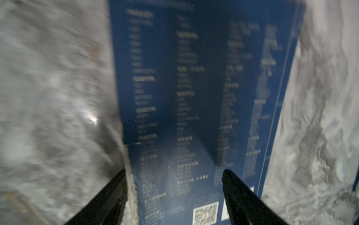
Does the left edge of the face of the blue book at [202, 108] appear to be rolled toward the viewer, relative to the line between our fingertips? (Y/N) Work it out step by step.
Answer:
Normal (right, down, forward): [0.30, 0.29, -0.91]
Line between the fingertips: [1.00, 0.00, 0.01]
Result: Y
